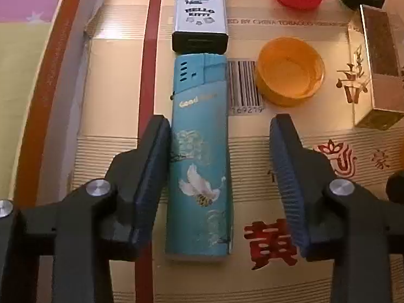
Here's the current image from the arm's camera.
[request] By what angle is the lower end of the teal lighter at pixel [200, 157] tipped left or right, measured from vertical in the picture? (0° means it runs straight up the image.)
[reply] 1° right
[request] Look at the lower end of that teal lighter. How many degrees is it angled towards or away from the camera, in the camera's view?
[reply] 17° towards
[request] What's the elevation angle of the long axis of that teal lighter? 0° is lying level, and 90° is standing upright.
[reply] 4°
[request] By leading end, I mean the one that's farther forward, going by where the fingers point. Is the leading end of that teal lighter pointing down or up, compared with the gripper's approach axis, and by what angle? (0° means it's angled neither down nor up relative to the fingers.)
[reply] 39° up
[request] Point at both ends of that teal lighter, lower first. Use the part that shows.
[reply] [202, 259] and [199, 54]
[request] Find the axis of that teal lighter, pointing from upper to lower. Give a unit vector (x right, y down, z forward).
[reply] x=0.01, y=0.96, z=-0.28
